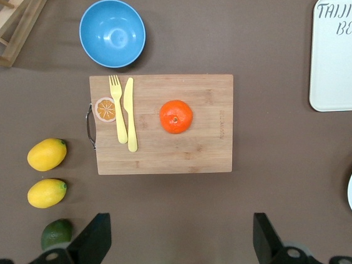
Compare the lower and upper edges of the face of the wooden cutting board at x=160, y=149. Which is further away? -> Lower.
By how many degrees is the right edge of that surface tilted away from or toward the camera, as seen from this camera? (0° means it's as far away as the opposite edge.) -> 7 degrees toward.
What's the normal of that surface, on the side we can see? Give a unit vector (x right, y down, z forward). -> [-0.05, 0.20, -0.98]
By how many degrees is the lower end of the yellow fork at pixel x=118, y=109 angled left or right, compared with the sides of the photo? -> 8 degrees right.
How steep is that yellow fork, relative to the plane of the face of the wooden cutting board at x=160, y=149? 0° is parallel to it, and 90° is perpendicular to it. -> 0 degrees.
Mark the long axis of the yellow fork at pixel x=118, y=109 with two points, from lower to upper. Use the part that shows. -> x=123, y=143 and x=113, y=75
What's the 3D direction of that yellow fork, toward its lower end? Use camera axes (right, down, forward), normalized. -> [0.09, 0.98, 0.19]
